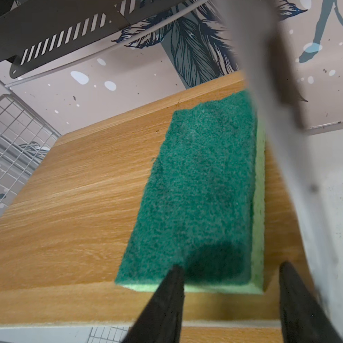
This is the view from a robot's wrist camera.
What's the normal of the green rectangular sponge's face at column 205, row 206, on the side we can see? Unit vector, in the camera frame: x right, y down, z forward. (-0.56, -0.53, -0.64)
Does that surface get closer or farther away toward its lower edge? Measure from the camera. closer
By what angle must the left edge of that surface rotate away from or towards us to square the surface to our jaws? turn it 23 deg towards us
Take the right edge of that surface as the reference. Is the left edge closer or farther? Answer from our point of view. farther
